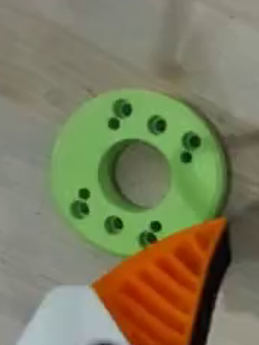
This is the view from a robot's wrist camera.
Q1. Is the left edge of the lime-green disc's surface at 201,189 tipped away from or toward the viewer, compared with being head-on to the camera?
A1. away from the viewer

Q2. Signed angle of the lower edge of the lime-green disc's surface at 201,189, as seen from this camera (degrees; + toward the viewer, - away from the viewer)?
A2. -4

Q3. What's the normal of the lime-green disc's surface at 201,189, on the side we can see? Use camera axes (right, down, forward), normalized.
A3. x=-0.36, y=0.03, z=-0.93

